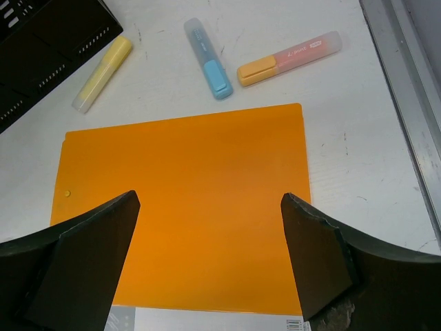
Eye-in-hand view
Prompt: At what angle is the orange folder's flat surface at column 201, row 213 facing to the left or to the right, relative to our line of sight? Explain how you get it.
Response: Normal (right, down, forward): x=-0.24, y=-0.26, z=-0.94
Result: 18° left

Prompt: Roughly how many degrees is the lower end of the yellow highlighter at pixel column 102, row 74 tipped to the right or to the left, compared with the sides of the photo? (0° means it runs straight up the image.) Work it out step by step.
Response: Ends: lower column 77, row 109; upper column 127, row 39
Result: 36° left

